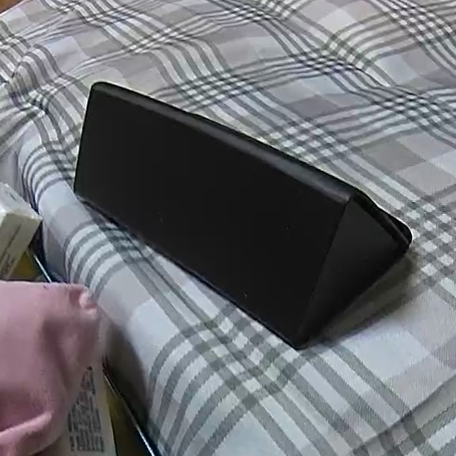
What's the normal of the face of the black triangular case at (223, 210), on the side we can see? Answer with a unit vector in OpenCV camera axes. [-0.69, 0.09, -0.71]
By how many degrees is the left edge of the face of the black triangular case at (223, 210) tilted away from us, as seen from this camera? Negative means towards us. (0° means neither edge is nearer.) 45
